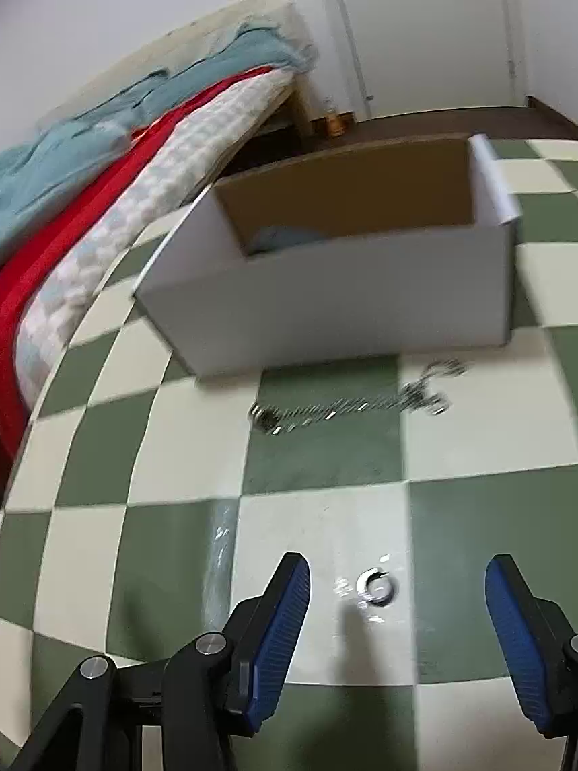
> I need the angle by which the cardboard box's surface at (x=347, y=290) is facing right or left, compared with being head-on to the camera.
Left by 6°
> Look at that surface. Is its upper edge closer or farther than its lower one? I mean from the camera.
Closer
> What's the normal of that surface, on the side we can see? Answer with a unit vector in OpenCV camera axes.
(-0.15, 0.79, -0.59)
